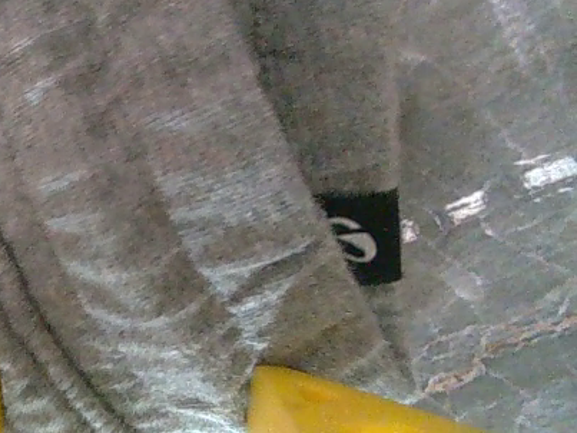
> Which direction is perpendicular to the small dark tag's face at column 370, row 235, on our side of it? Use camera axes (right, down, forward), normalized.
(0.10, 0.40, -0.91)
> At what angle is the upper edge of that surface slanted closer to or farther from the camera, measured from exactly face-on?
26 deg closer to the camera
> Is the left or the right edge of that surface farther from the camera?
the right edge
